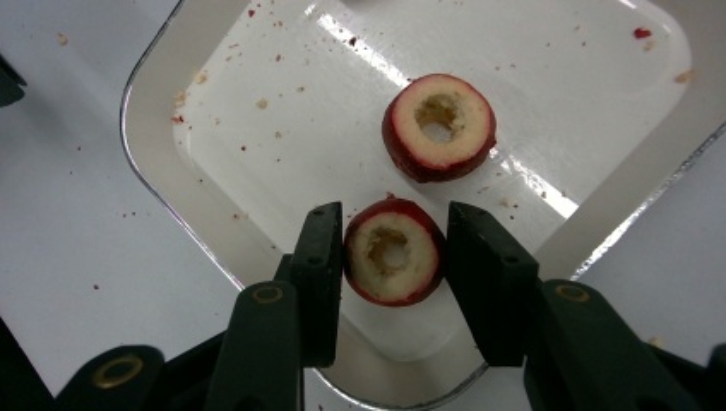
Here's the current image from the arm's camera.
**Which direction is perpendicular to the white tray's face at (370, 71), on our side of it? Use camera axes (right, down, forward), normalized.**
[-0.26, -0.04, -0.96]

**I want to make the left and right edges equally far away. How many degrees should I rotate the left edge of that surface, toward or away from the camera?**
turn it toward the camera by 15 degrees

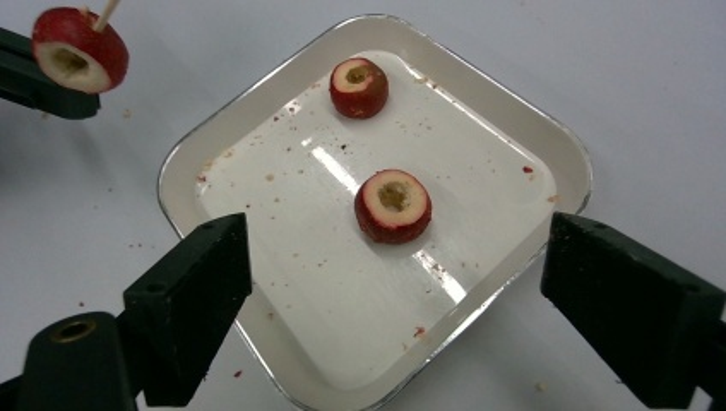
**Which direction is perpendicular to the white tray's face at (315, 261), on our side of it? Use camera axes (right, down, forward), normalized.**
[-0.16, -0.40, -0.90]

